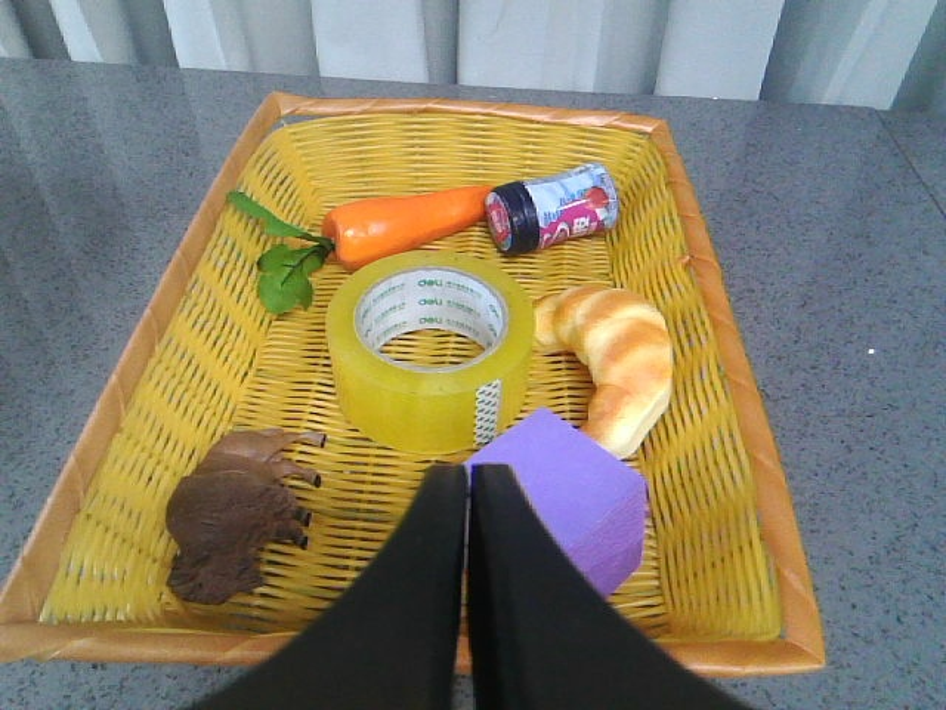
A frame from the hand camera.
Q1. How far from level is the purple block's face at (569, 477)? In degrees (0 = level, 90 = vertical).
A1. 11 deg

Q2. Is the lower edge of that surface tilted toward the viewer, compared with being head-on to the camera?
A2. yes

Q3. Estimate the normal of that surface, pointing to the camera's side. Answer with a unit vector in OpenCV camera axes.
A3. (-0.10, -0.77, -0.63)

